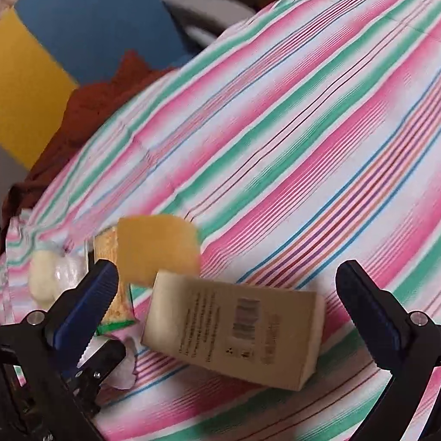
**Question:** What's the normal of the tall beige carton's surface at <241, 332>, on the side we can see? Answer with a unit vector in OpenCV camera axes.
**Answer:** x=-0.45, y=-0.34, z=-0.83

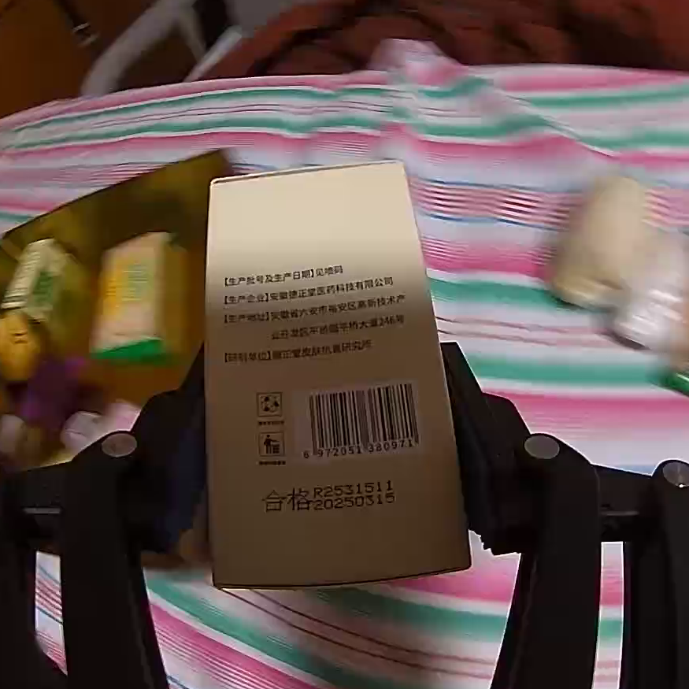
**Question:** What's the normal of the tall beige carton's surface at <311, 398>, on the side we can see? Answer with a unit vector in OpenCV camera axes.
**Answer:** x=-0.05, y=-0.31, z=-0.95

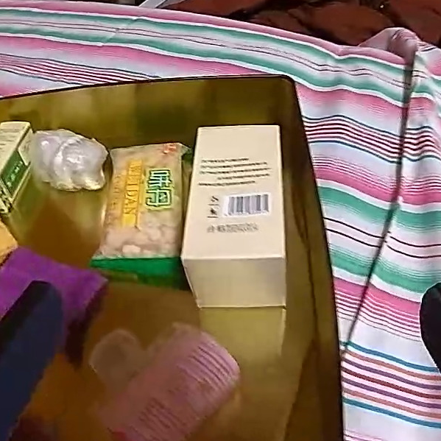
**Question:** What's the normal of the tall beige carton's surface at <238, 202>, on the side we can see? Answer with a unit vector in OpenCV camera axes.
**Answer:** x=-0.13, y=-0.60, z=-0.79

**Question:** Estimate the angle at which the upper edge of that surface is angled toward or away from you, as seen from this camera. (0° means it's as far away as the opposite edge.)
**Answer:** away from me by 40°

